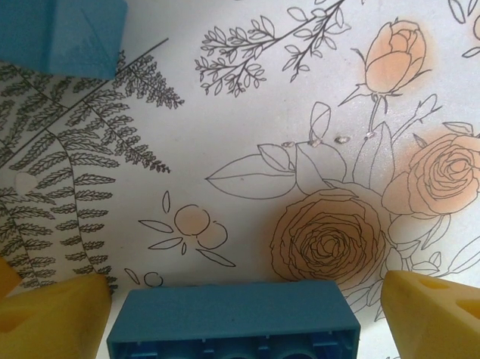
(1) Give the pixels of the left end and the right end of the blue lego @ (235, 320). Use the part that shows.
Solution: (110, 322) and (358, 317)
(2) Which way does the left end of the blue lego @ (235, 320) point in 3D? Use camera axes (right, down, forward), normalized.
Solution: x=-1.00, y=0.00, z=-0.04
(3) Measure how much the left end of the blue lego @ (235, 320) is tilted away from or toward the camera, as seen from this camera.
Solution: 1° toward.
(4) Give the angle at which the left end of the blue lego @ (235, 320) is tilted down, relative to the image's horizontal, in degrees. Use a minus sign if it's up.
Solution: 1
